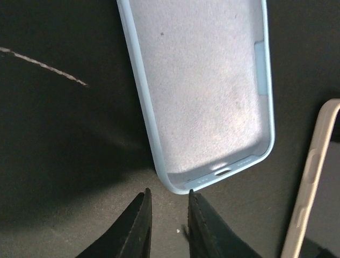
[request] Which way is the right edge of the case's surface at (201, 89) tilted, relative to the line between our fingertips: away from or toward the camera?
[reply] away
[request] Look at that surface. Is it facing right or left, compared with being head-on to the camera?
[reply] right
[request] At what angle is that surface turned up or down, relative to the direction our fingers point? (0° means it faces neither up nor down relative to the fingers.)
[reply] up by 15°
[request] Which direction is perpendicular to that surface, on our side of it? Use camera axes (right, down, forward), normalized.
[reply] [0.39, 0.17, -0.91]
